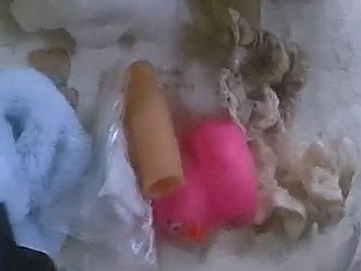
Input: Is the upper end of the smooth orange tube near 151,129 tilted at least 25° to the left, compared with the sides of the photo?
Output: No
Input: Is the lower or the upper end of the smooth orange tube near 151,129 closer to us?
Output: The lower end
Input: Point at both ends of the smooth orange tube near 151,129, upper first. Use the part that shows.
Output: 134,62 and 165,196
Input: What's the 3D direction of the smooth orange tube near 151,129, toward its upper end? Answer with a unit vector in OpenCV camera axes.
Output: [-0.25, -0.91, 0.32]
